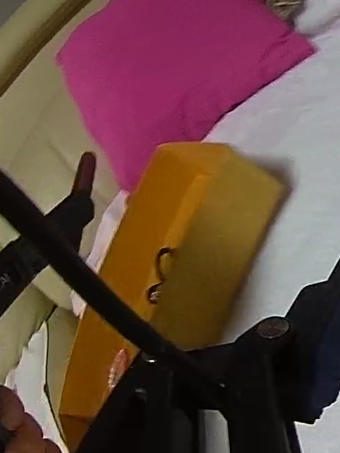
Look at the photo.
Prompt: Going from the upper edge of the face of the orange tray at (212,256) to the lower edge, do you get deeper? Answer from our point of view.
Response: Yep.

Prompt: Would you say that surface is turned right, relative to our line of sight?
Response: Yep.

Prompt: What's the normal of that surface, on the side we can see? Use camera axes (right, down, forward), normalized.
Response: [0.35, 0.14, -0.93]

